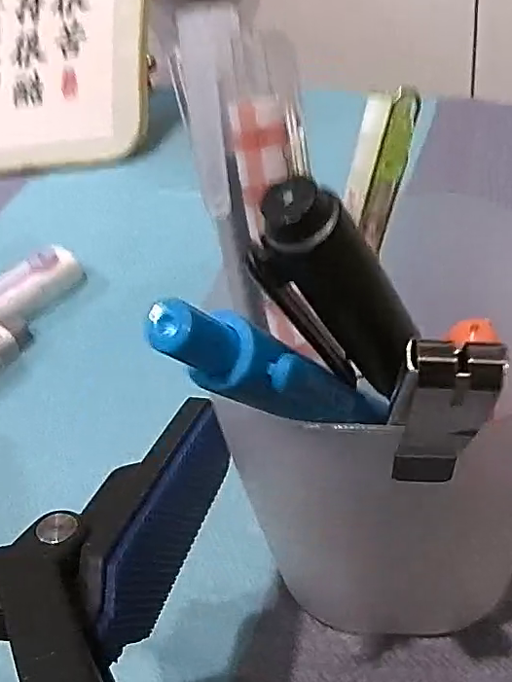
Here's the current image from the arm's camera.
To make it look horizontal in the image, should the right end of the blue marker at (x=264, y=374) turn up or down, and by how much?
turn it 24 deg up
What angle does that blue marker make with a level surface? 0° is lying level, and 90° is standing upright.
51 deg
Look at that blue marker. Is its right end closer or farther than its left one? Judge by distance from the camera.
farther
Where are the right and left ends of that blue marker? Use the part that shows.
(x=386, y=424) and (x=145, y=319)
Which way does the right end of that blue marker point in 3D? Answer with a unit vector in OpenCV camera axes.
x=0.70, y=0.34, z=0.63
